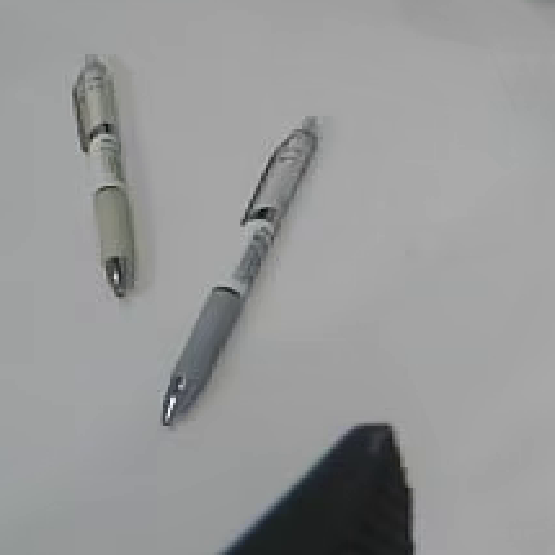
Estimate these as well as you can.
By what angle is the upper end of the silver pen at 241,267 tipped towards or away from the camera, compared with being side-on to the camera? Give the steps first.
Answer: Ends: upper 310,117; lower 168,426
Axis, lower to upper (right, down, forward): x=0.32, y=-0.79, z=0.52
Result: away by 31°
